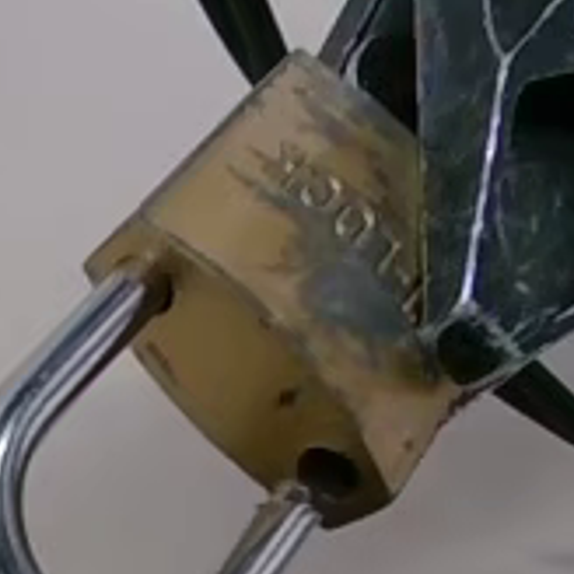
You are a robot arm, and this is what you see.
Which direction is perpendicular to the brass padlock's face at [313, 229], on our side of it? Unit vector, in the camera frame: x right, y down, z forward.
x=0.42, y=-0.40, z=-0.81
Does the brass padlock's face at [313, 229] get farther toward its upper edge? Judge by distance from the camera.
yes
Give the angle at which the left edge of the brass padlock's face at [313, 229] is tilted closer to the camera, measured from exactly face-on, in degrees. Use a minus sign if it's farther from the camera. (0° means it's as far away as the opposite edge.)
29
